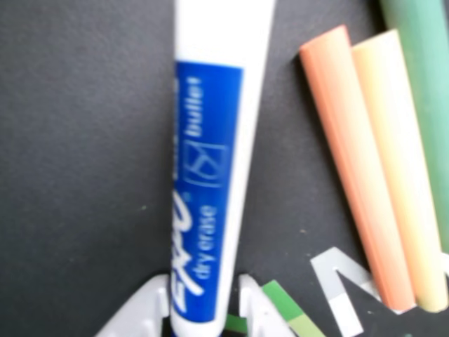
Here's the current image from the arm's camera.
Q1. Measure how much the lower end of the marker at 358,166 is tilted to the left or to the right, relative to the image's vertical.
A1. 16° to the right

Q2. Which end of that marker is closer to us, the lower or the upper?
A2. the upper end

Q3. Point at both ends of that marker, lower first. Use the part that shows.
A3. 399,310 and 320,35

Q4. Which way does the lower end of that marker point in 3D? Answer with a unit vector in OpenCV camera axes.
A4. x=0.43, y=0.85, z=0.30

